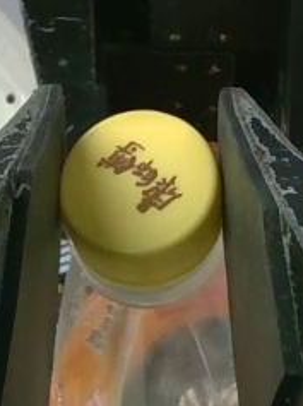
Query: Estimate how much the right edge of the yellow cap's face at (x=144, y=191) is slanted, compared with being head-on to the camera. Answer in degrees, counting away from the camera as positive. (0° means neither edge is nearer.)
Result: -4
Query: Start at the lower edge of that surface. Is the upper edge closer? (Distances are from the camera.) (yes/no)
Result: No.
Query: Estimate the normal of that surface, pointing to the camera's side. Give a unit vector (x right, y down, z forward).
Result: [-0.06, -0.33, -0.94]
